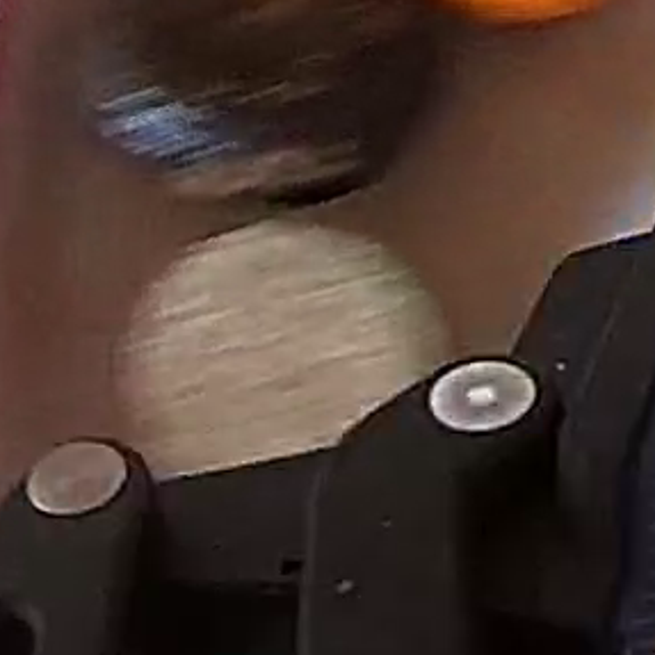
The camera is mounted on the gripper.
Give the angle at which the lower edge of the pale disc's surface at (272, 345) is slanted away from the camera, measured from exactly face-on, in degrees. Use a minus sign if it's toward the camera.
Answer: -14
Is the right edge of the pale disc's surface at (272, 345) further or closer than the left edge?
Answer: closer
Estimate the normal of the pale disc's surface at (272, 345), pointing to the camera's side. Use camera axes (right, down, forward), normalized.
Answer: (-0.23, -0.25, -0.94)
